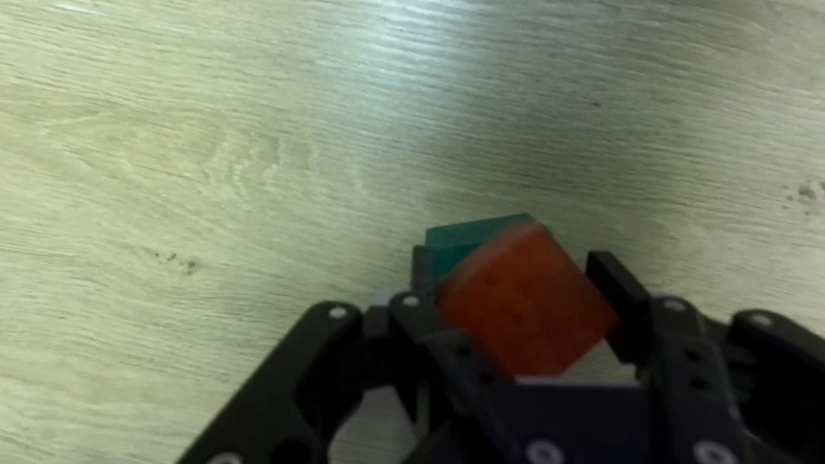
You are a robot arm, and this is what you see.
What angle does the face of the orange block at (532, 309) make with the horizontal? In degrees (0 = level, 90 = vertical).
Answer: 22 deg.
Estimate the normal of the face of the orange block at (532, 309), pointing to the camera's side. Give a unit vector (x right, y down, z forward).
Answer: (0.03, -0.23, -0.97)
